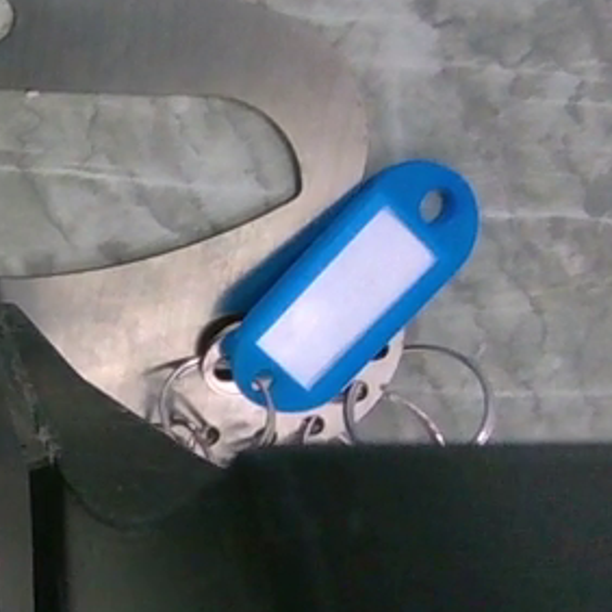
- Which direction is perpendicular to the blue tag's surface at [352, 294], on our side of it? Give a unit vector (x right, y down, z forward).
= (0.35, 0.36, -0.86)
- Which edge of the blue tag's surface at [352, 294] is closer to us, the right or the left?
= Left
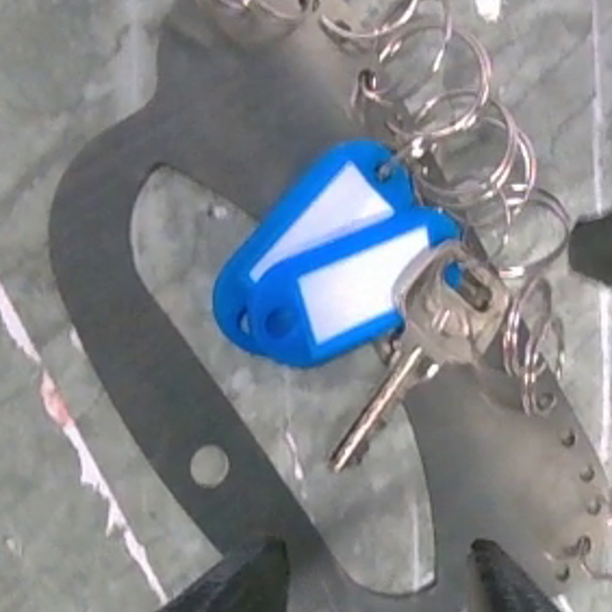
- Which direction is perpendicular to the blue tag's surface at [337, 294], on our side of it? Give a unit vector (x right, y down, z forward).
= (0.33, 0.03, -0.95)
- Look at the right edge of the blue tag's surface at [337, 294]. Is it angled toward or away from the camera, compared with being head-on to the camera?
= Away
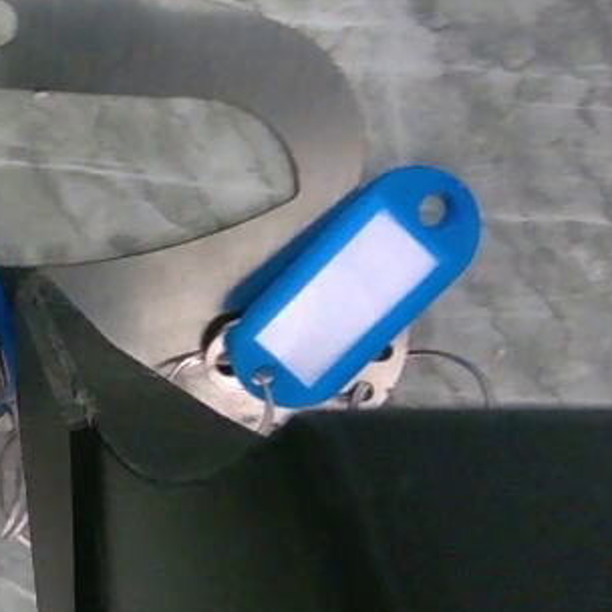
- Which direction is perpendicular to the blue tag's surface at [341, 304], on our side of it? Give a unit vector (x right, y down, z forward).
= (0.21, 0.40, -0.89)
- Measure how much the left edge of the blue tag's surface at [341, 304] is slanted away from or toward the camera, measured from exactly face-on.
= 15 deg toward
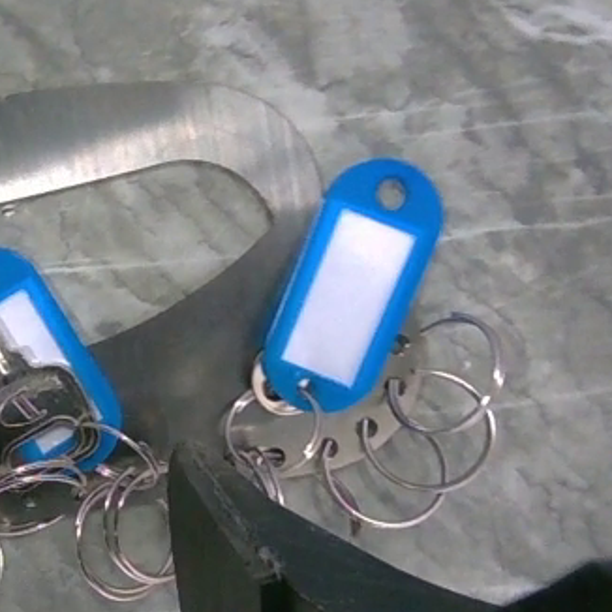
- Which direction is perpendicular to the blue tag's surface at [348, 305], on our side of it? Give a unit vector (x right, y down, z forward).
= (0.17, 0.06, -0.98)
